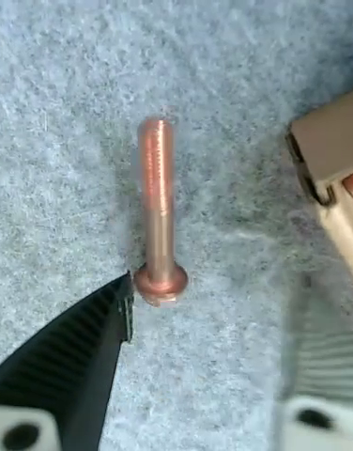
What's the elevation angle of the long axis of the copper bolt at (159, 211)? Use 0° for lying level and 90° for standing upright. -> 2 degrees
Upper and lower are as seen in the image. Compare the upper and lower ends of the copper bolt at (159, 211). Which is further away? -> lower
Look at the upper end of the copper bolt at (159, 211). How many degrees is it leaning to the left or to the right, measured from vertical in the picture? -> left by 2 degrees
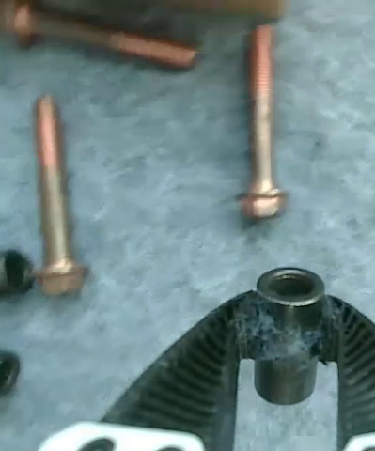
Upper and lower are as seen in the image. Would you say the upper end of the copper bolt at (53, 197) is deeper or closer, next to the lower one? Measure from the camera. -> deeper
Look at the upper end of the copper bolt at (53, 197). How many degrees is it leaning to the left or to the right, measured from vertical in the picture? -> left by 4 degrees
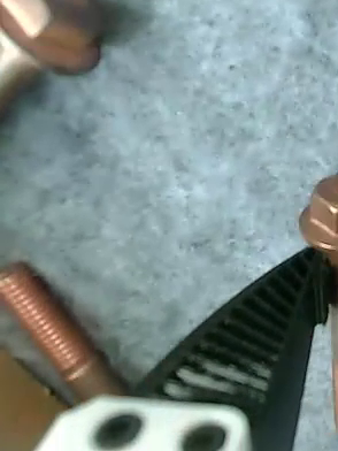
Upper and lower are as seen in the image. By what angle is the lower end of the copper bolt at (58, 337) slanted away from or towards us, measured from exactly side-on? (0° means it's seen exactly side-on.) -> away by 17 degrees
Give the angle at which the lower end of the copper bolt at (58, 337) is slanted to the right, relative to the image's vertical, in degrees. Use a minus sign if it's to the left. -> 38
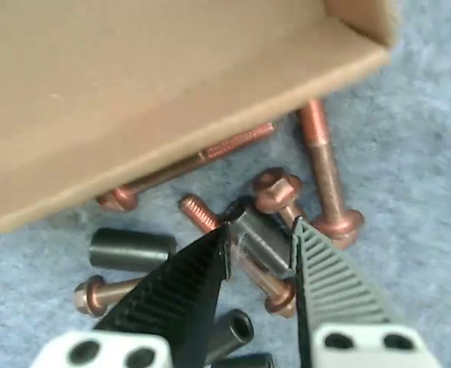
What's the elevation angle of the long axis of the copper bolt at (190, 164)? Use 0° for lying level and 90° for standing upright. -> 5 degrees
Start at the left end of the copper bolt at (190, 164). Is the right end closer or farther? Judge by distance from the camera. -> closer
